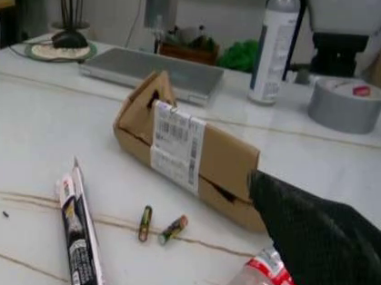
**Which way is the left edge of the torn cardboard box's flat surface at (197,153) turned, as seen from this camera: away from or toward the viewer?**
Away.

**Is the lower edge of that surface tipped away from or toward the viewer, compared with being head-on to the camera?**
Away.

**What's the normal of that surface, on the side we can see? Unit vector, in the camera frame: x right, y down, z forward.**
(-0.57, 0.21, -0.79)

